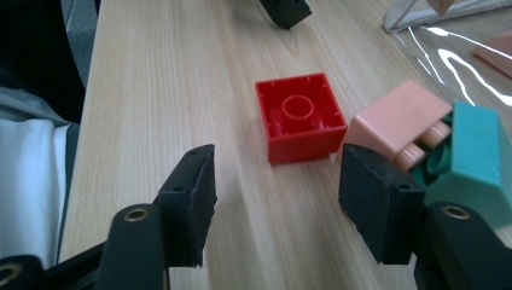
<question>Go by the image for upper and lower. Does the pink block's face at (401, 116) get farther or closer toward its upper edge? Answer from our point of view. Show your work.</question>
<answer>Normal (right, down, forward): x=-0.06, y=-0.55, z=-0.83
Result: Farther</answer>
